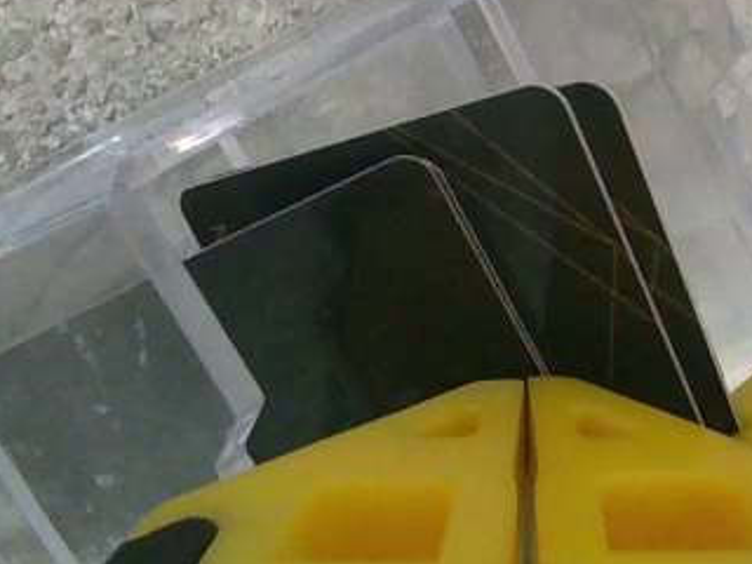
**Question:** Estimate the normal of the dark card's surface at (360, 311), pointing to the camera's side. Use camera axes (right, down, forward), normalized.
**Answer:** x=-0.23, y=0.30, z=-0.93

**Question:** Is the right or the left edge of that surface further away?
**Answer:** Left.

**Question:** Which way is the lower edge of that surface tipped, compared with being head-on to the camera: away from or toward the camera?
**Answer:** Away.

